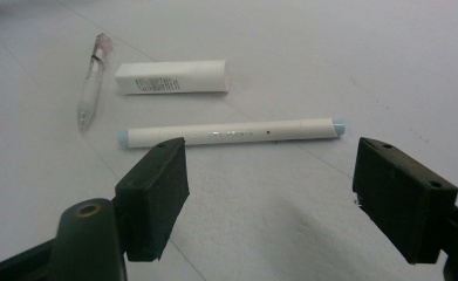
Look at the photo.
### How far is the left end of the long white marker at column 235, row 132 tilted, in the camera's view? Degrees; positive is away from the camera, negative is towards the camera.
5

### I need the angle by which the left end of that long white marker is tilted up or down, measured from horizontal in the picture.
Down by 2 degrees

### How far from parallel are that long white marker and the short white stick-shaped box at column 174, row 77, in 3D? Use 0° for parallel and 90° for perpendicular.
5 degrees

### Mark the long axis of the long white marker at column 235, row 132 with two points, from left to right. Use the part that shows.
column 120, row 137 and column 345, row 129

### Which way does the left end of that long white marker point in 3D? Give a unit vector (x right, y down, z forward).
(-0.99, 0.04, 0.10)

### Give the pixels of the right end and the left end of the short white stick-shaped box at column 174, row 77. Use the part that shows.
column 228, row 75 and column 115, row 80

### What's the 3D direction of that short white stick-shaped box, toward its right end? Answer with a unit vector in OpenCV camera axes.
(0.98, -0.01, -0.18)

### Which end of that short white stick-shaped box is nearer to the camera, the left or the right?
Right

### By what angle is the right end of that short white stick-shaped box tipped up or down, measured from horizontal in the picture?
Up by 2 degrees

